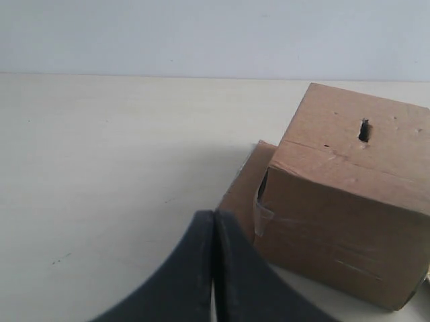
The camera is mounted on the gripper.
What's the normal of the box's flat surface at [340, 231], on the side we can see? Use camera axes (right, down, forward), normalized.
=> x=-0.38, y=0.55, z=-0.75
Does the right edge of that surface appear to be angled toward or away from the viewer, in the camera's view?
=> toward
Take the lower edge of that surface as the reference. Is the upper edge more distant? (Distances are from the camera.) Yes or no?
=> no
